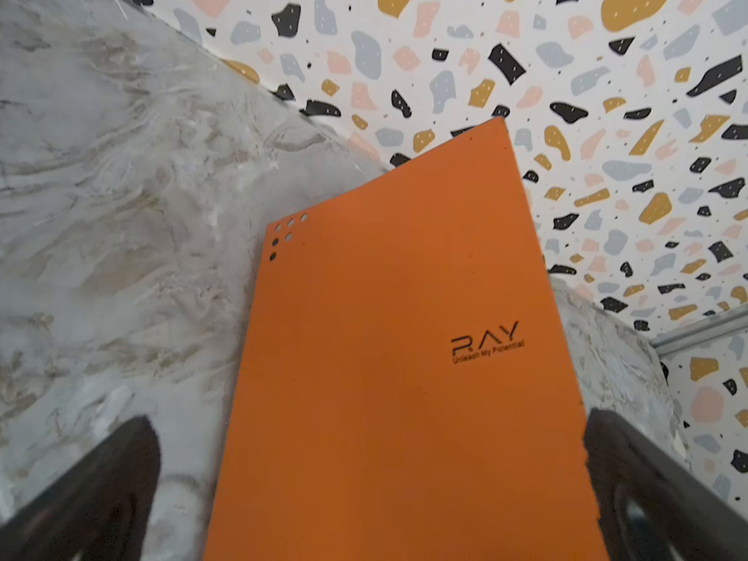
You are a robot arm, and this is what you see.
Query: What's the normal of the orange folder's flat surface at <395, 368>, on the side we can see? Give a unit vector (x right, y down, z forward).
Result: x=-0.64, y=-0.41, z=-0.65
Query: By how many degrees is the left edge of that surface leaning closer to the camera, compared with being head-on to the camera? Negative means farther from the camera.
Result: -39
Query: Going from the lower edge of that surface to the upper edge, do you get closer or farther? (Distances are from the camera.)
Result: Farther
